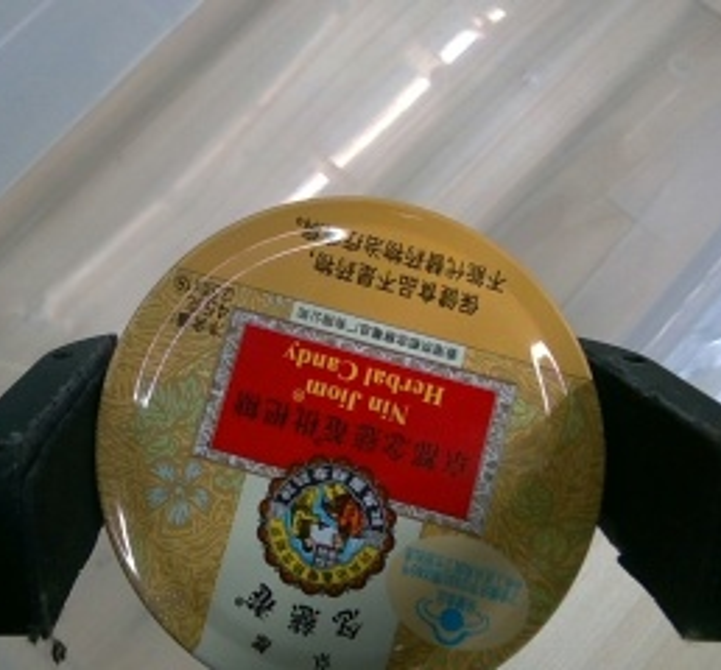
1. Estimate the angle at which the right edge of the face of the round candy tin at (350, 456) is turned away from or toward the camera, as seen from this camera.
6 degrees away
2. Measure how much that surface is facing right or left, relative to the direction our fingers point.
0 degrees
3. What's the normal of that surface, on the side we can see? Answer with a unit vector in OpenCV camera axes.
[0.12, -0.07, -0.99]
